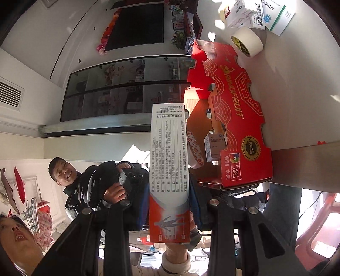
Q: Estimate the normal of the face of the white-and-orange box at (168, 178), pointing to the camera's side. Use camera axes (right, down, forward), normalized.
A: (-0.04, -0.41, -0.91)
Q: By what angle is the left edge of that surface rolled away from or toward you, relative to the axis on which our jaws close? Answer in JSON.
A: {"direction": "away", "degrees": 2}
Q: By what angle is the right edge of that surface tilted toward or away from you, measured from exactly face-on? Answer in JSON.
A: {"direction": "toward", "degrees": 3}
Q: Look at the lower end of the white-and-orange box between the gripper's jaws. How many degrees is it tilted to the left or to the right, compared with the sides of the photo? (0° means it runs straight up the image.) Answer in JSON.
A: {"direction": "none", "degrees": 0}
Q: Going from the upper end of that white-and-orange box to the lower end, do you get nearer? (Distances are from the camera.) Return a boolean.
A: True
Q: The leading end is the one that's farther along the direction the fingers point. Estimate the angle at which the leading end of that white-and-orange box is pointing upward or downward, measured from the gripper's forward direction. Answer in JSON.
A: {"direction": "up", "degrees": 53}
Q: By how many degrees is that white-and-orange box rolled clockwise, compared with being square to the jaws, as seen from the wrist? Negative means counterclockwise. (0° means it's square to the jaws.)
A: -1
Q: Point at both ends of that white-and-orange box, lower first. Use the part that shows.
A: (168, 243) and (167, 103)
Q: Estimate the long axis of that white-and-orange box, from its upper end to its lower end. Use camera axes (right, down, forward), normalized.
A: (0.01, 0.91, -0.41)
